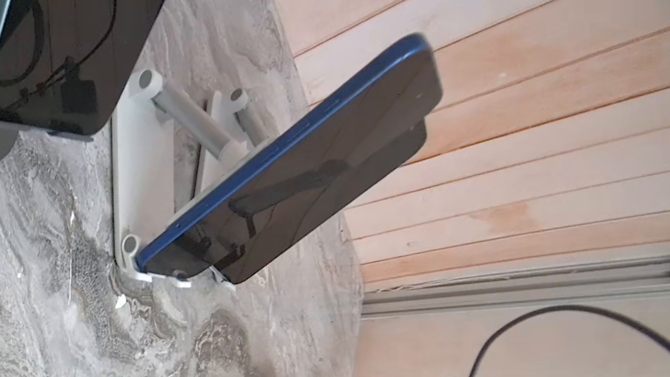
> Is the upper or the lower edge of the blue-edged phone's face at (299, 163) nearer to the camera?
The upper edge
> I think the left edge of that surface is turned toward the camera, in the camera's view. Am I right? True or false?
True
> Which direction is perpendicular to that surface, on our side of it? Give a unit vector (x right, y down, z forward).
x=0.46, y=0.82, z=-0.34
